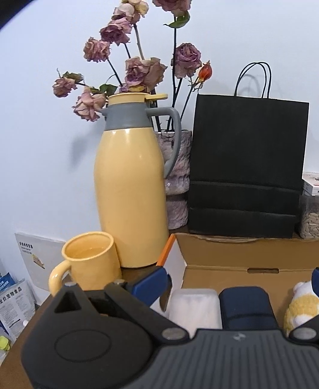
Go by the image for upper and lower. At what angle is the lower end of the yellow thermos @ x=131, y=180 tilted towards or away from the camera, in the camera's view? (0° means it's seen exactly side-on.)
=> 4° away
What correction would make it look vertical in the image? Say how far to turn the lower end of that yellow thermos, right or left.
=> turn it 5° left
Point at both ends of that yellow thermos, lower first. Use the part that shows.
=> x=144, y=267 and x=129, y=92
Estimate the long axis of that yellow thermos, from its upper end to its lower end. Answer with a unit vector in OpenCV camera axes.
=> [0.10, 0.99, 0.14]
